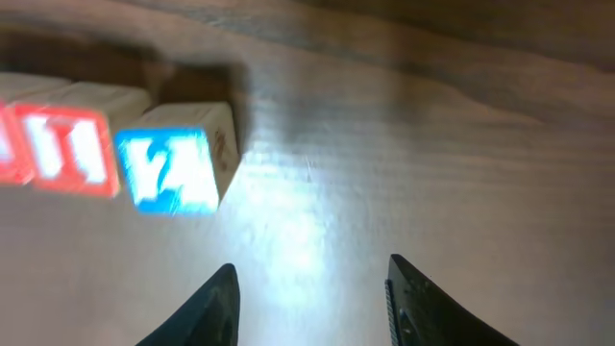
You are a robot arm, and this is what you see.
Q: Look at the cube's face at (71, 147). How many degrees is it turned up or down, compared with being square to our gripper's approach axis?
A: Down by 2 deg.
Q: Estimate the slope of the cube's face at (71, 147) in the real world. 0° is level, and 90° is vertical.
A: 1 deg.
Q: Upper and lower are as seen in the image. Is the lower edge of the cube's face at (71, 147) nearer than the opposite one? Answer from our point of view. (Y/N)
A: N
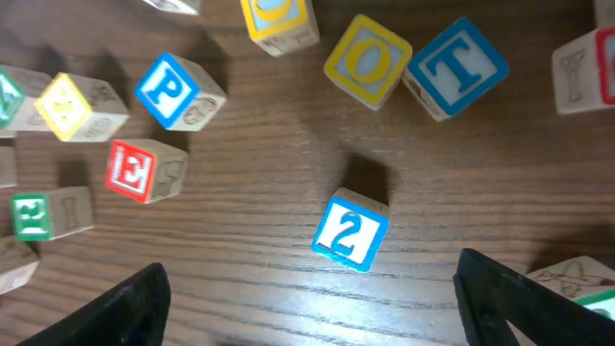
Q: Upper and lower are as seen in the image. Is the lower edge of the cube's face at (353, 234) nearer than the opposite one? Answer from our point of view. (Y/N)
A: N
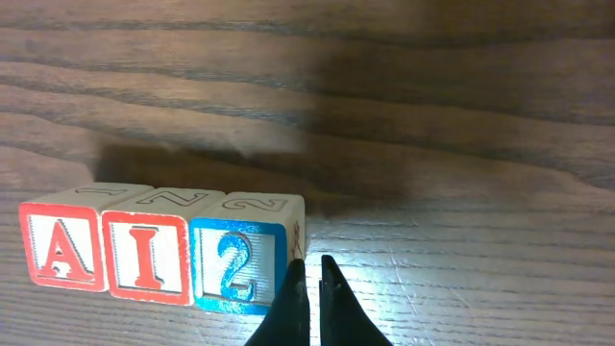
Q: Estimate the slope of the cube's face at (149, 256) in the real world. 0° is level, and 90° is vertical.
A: 1 deg.
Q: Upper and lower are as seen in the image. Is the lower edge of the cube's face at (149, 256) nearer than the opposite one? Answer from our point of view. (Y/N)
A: N
